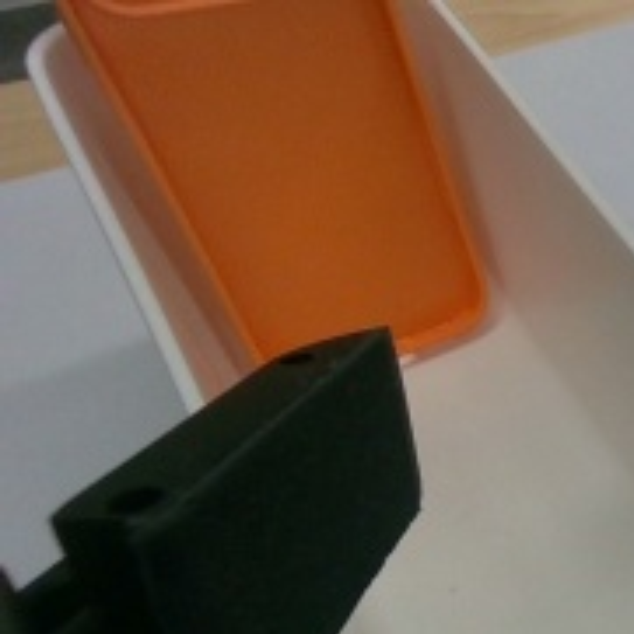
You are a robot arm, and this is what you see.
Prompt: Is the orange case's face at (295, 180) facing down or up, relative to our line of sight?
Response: Down.

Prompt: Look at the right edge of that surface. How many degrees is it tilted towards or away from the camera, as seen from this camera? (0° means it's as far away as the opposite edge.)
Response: 5° away from the camera.

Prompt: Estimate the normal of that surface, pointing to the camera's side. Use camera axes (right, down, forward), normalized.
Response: (0.11, 0.30, -0.95)

